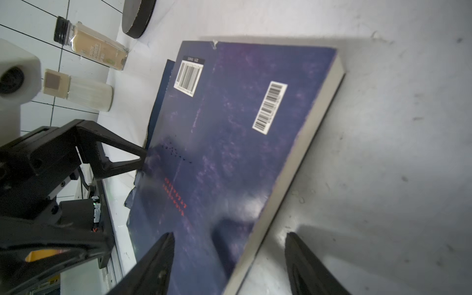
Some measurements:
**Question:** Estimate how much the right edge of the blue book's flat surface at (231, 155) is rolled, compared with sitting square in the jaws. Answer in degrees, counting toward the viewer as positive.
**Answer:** 42

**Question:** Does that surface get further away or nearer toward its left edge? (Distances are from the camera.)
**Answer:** further away

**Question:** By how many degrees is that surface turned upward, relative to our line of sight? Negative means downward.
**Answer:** 7

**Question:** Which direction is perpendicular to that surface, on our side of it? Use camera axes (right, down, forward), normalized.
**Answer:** [-0.64, -0.13, -0.76]

